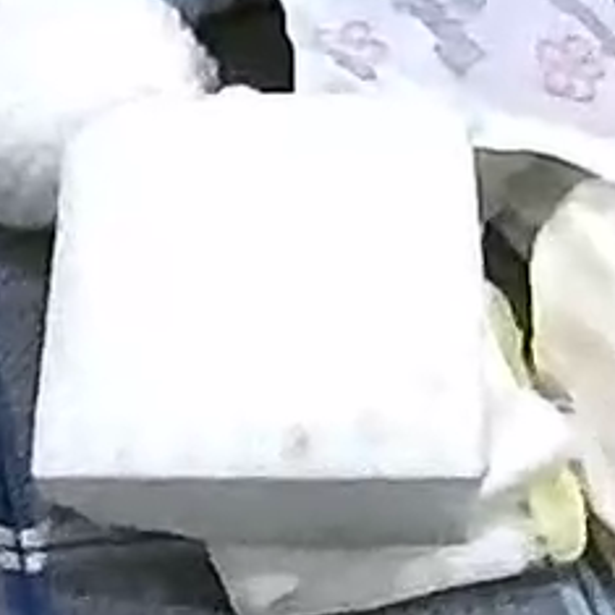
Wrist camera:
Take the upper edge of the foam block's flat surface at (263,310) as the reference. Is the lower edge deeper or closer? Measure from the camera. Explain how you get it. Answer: Normal (right, down, forward): x=0.01, y=-0.48, z=-0.88
Result: Closer
